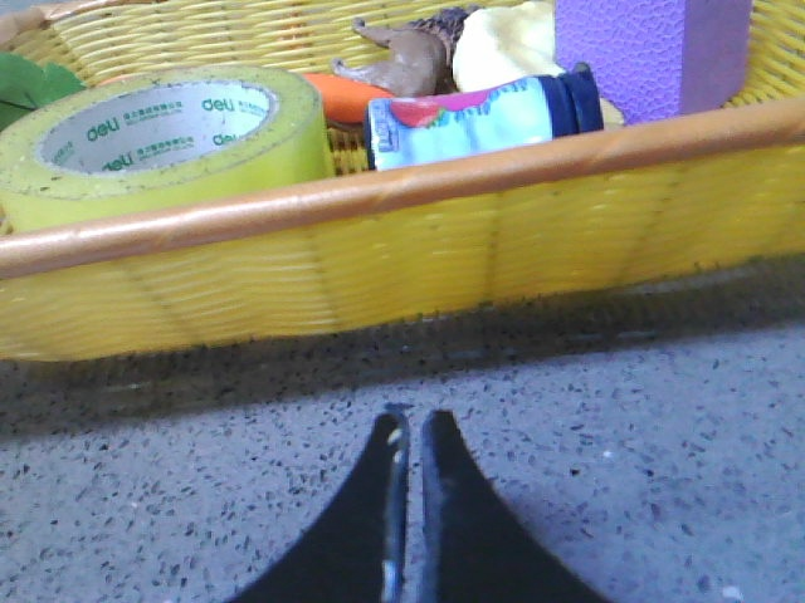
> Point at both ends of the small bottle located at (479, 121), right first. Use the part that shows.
(601, 97) and (365, 142)
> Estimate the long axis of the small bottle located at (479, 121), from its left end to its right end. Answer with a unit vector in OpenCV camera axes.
(0.98, -0.17, -0.07)
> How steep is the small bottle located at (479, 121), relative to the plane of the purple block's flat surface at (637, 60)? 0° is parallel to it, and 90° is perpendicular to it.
49 degrees
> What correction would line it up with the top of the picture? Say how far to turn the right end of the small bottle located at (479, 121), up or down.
turn it down by 11 degrees
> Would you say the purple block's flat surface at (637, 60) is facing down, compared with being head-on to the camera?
yes
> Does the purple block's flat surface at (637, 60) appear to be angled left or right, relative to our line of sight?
left
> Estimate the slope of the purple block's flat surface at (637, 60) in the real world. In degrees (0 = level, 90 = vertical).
89 degrees
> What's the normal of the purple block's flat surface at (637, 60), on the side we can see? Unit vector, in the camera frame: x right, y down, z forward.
(-0.71, 0.51, -0.48)
